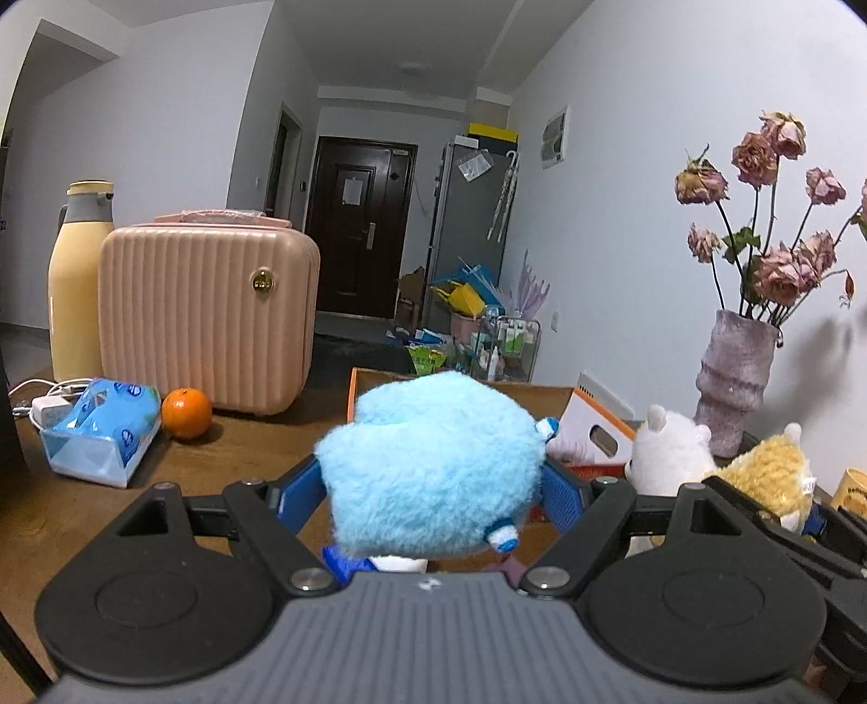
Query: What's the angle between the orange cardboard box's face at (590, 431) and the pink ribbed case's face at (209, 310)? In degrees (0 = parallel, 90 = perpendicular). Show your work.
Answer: Normal (right, down, forward): x=-0.94, y=-0.23, z=-0.23
Other normal: x=0.13, y=0.27, z=-0.95
Result: 88 degrees.
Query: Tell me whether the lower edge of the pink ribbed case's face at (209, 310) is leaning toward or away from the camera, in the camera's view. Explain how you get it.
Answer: Normal (right, down, forward): x=0.13, y=0.27, z=-0.95
Result: Away.
